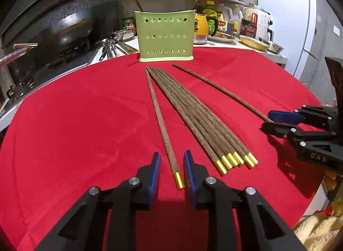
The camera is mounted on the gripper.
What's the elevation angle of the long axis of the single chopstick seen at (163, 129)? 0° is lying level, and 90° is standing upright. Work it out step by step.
Ends: upper (146, 69); lower (181, 189)
Axis, lower to upper (right, down, forward): (-0.26, -0.73, 0.63)
Up: (0.00, -0.65, -0.76)
Result: 0°.
